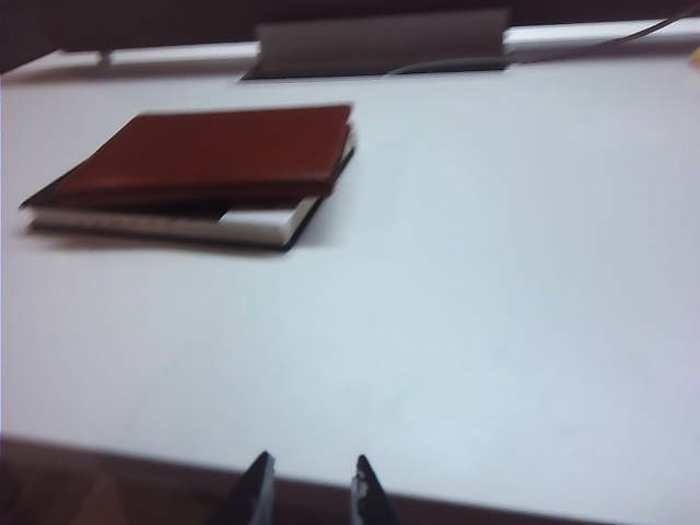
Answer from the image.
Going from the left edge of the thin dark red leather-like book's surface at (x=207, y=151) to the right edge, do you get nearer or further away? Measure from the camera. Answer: Nearer.
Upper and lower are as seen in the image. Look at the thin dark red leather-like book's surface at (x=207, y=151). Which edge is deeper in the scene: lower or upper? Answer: The upper edge.
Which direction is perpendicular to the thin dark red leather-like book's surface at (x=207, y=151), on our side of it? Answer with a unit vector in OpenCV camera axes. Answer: (-0.11, -0.78, -0.62)
